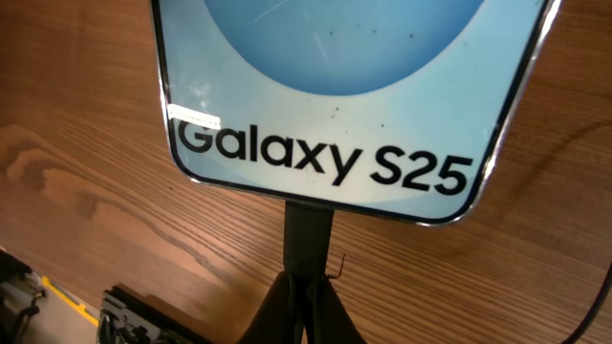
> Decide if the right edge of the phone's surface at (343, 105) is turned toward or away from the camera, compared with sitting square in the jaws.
Toward.
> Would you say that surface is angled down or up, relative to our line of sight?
Down.
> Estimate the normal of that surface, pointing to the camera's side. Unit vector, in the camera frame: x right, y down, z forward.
x=-0.19, y=0.39, z=-0.90
